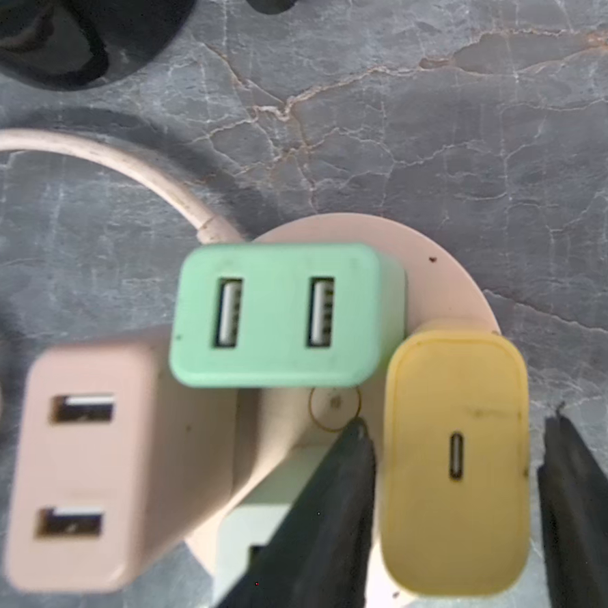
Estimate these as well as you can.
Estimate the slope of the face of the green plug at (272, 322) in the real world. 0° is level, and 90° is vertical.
1°.

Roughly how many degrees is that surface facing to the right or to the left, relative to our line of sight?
To the left by 21°.

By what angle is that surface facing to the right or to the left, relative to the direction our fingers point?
0°.

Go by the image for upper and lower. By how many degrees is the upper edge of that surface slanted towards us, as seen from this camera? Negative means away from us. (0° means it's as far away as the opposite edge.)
2

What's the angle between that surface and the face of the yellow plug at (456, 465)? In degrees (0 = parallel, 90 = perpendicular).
2°.

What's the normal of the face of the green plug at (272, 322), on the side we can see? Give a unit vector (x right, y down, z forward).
[-0.30, 0.01, -0.95]

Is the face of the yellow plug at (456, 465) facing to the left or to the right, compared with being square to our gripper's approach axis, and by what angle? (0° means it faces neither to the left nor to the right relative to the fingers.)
To the left by 1°.

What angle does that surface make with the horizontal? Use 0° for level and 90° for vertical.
2°.

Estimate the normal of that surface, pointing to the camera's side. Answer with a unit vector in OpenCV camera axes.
[-0.32, -0.02, -0.95]

